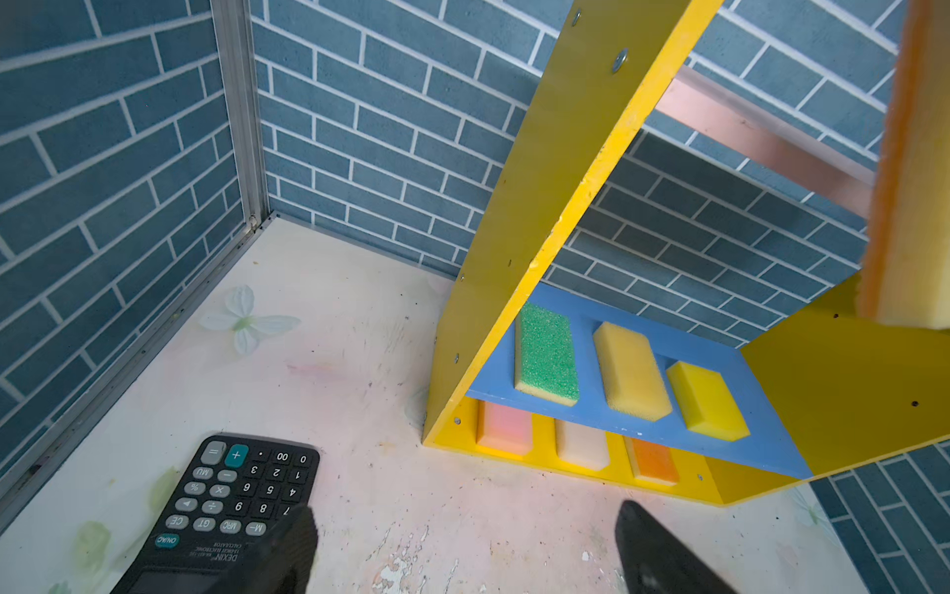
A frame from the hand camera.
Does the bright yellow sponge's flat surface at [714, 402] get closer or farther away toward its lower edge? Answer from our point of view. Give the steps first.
Normal (right, down, forward): x=0.34, y=-0.65, z=-0.68
Result: closer
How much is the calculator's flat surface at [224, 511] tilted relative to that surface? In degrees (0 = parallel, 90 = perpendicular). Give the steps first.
Normal (right, down, forward): x=0.34, y=-0.76, z=-0.56
Other normal: x=0.34, y=-0.65, z=-0.68
Result: 9°
